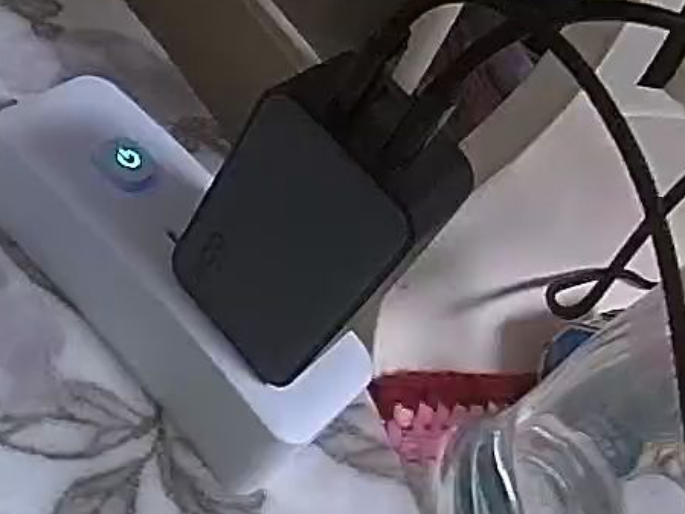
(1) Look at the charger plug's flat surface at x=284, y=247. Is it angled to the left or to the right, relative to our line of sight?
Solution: Left.
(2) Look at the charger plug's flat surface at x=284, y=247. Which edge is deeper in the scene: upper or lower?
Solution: Lower.
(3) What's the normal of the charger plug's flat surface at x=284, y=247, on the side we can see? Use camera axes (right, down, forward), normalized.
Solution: [-0.50, 0.40, -0.77]
